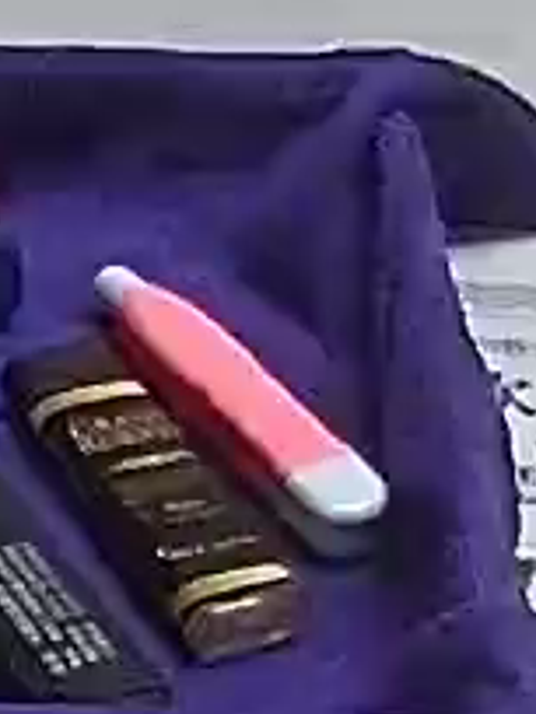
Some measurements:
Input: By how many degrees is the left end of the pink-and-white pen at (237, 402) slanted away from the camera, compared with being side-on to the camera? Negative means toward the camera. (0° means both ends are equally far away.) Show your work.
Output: Ends: left (97, 273); right (375, 534)
Axis, right to left (right, down, forward): (-0.55, -0.49, 0.68)
Result: 43
